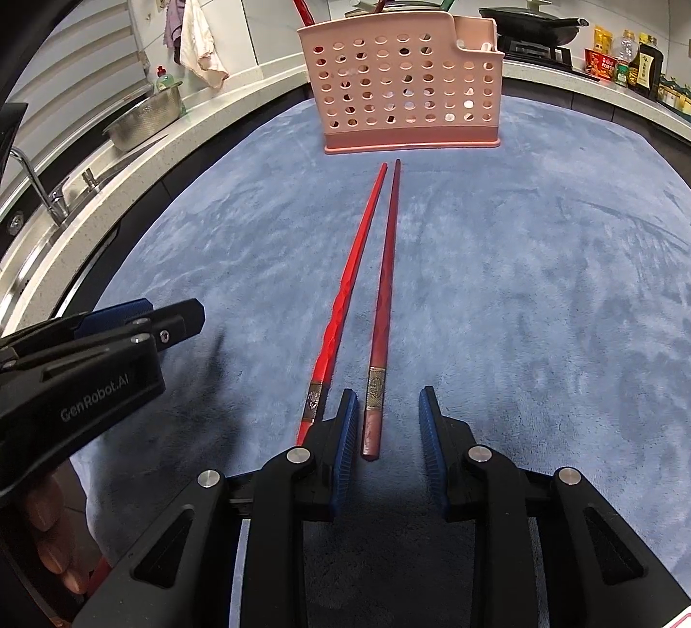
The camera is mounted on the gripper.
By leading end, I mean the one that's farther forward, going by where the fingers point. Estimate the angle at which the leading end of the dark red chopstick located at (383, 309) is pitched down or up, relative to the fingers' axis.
up by 41°

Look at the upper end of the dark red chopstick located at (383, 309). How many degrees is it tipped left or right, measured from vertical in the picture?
right by 6°

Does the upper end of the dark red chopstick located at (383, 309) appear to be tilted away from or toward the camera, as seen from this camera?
away from the camera

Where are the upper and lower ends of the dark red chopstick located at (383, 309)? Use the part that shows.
(398, 159) and (369, 460)

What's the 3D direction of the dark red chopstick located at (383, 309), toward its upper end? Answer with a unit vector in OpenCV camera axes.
x=0.15, y=-0.81, z=0.57

